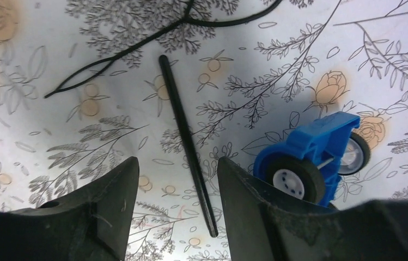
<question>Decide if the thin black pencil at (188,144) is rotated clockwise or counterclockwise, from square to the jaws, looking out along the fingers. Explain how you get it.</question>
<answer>Ends: upper (162,55); lower (214,237)
Axis, lower to upper (right, down, forward): (-0.22, -0.88, -0.42)
Fingers: (-0.07, -0.76, 0.65)
Result: Counterclockwise</answer>
